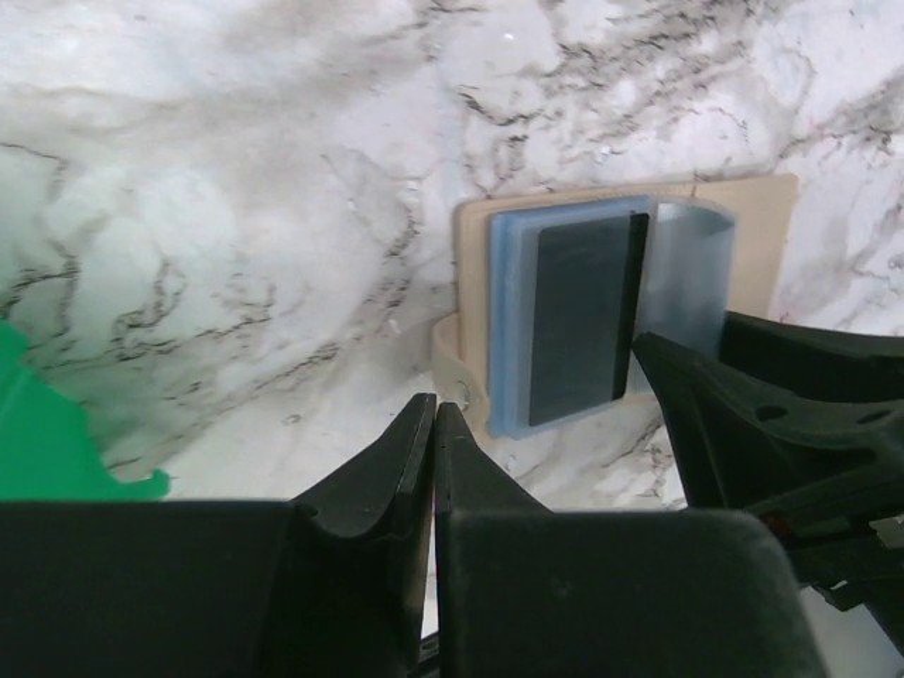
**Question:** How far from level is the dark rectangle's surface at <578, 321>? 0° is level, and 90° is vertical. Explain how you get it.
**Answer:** Normal (right, down, forward): x=0.40, y=0.38, z=-0.83
Up: x=0.39, y=0.38, z=-0.84
Result: 1°.

